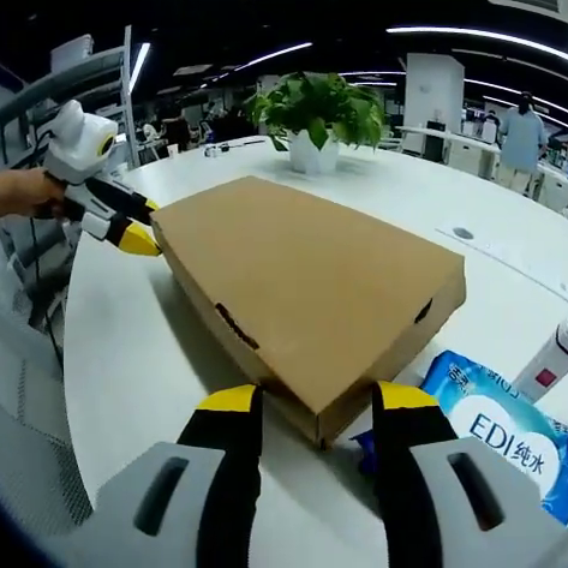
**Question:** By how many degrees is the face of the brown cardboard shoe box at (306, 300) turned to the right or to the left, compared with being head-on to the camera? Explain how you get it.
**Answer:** Normal (right, down, forward): (-0.12, -0.76, -0.64)
Result: 5 degrees to the left

